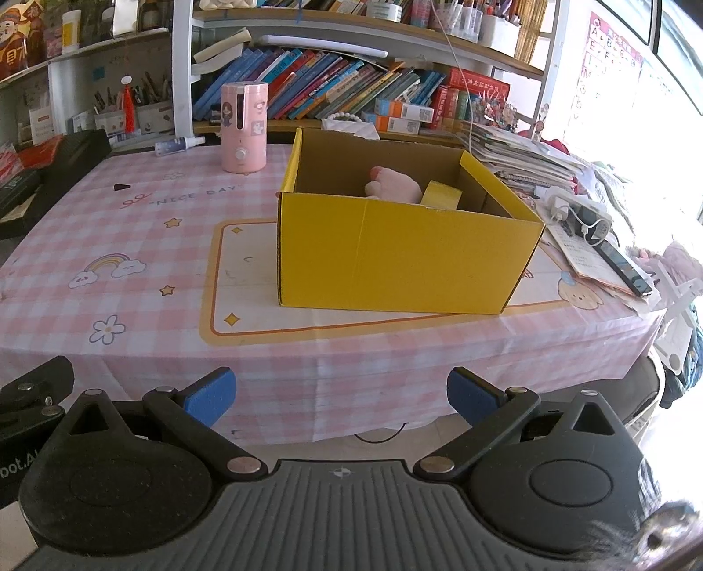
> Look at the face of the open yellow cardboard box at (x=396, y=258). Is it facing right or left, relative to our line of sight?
right
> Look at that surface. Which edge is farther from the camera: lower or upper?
lower
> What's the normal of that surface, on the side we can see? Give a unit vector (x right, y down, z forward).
x=0.08, y=0.66, z=-0.75
